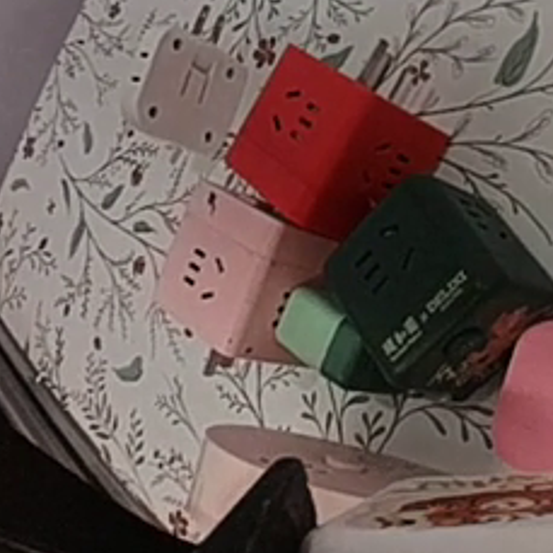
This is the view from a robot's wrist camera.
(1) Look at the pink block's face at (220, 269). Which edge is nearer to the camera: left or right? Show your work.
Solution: Normal (right, down, forward): x=-0.67, y=-0.16, z=-0.72
Result: Right.
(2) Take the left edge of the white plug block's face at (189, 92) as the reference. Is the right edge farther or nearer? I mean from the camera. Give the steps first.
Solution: Normal (right, down, forward): x=0.70, y=0.22, z=-0.68
Result: Farther.
